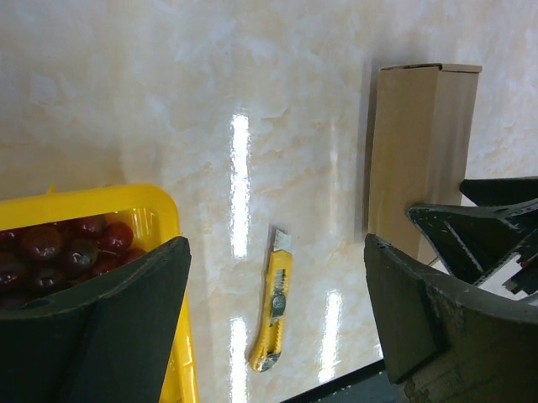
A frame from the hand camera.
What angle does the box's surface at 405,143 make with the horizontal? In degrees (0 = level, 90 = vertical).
78 degrees

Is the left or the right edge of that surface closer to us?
The right edge

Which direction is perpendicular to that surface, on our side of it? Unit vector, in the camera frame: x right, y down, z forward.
[-0.78, 0.22, -0.59]

